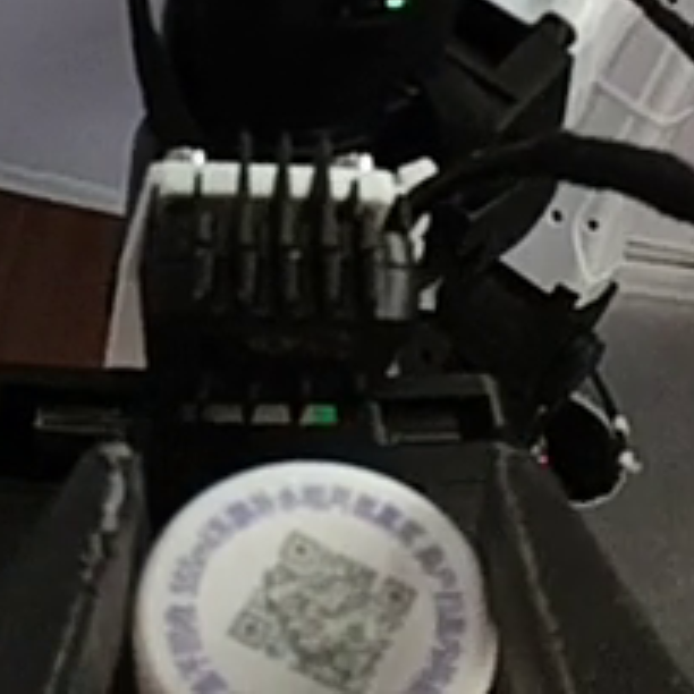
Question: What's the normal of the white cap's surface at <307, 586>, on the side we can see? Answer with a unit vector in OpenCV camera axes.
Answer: x=0.16, y=-0.30, z=-0.94

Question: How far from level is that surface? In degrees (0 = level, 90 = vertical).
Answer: 28 degrees

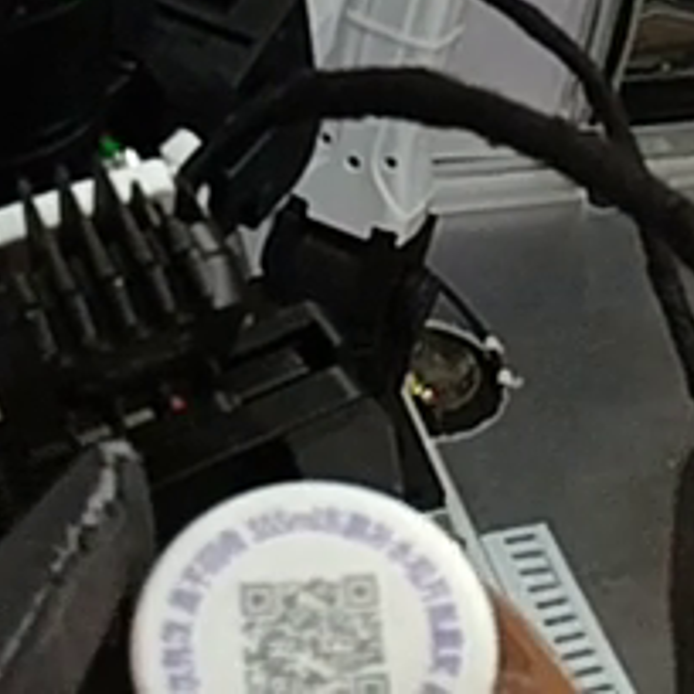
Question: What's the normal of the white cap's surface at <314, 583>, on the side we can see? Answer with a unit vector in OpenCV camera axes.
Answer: x=-0.10, y=-0.46, z=-0.88

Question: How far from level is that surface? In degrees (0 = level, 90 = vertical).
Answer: 21 degrees

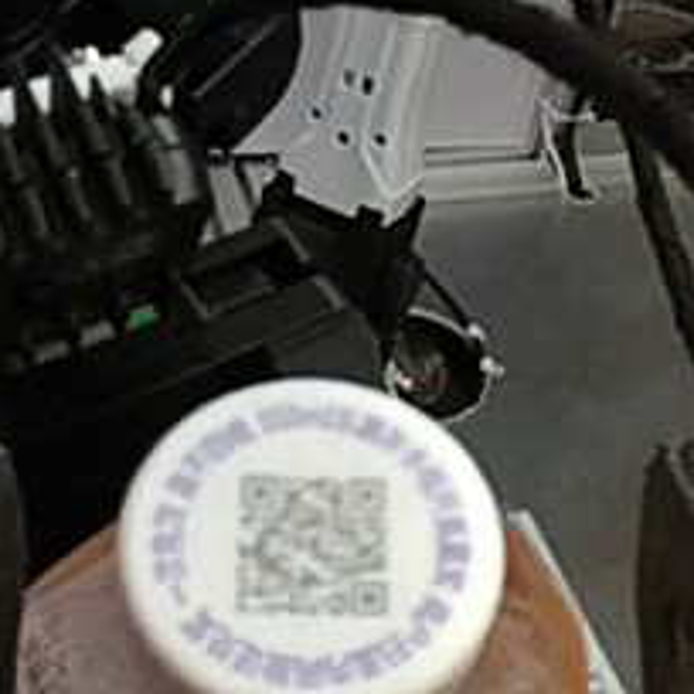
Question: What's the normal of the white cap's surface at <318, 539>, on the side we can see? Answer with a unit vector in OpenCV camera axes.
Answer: x=0.10, y=-0.46, z=-0.88

